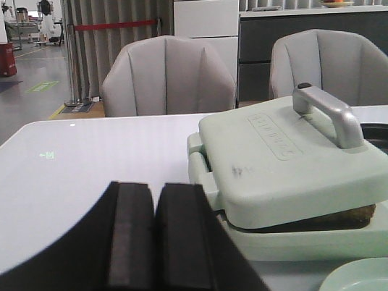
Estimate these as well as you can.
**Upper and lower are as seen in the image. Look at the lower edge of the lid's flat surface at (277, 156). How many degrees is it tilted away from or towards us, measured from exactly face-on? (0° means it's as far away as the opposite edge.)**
60 degrees towards us

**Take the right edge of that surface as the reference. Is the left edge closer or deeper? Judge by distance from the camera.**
deeper

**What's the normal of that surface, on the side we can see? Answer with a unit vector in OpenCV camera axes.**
[-0.22, -0.88, -0.43]

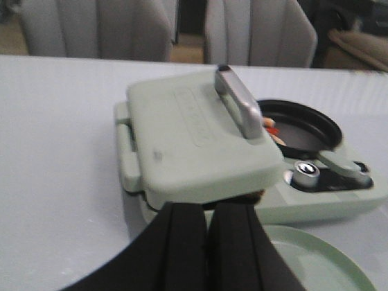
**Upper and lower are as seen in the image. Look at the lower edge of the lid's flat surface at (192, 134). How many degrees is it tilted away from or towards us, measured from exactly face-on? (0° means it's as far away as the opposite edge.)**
53 degrees towards us

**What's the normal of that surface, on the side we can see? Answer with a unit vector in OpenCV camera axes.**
[-0.08, -0.77, -0.63]

